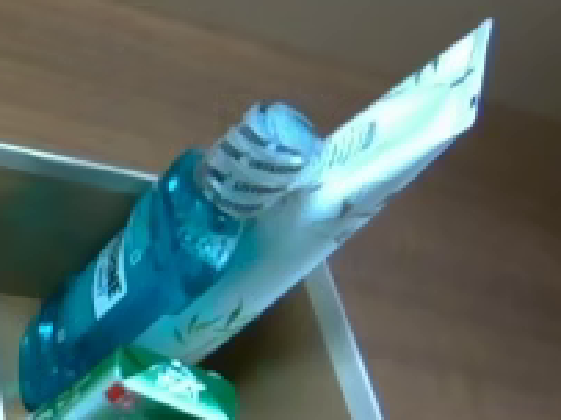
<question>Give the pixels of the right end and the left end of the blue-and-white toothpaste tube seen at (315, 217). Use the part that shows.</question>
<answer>(504, 30) and (163, 368)</answer>
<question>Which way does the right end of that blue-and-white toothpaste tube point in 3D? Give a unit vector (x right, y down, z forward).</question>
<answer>[0.64, -0.74, -0.17]</answer>
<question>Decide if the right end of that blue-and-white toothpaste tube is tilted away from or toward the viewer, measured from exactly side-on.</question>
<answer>Toward the viewer</answer>
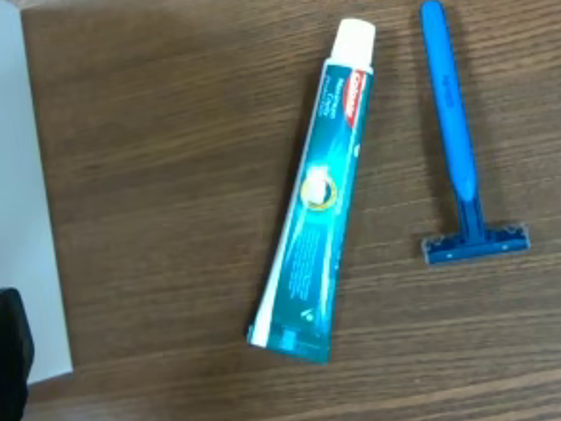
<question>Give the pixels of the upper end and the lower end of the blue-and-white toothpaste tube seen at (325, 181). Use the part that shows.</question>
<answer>(360, 20) and (286, 354)</answer>
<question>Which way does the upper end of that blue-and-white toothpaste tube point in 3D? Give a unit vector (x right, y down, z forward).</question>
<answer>[0.22, -0.97, -0.09]</answer>
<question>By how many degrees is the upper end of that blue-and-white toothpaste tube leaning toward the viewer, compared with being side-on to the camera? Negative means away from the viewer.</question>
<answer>2</answer>
